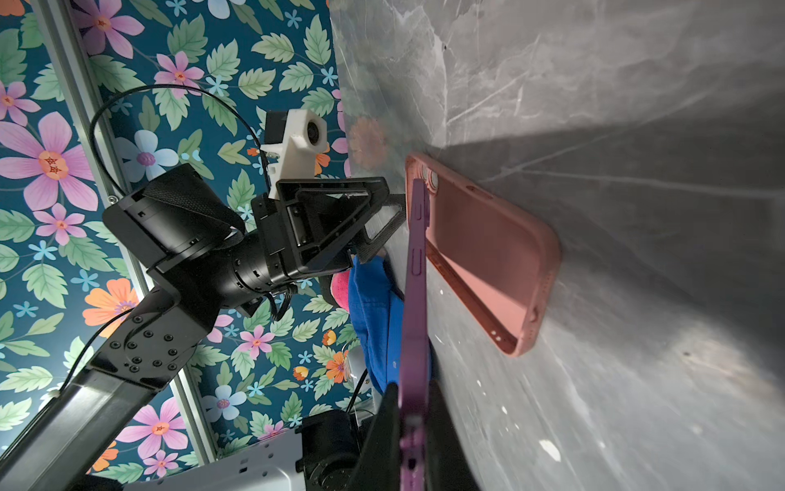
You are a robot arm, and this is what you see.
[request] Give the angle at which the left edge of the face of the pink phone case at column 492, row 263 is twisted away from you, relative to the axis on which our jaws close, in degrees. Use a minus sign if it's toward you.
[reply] 68
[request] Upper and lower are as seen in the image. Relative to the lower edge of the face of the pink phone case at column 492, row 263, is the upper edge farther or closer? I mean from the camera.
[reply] closer
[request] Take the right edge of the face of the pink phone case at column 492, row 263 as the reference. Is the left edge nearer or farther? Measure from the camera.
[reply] farther
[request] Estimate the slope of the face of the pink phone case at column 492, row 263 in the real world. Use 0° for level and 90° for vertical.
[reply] 1 degree
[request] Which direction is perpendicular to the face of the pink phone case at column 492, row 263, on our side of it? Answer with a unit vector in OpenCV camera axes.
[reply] (-0.94, 0.18, -0.29)
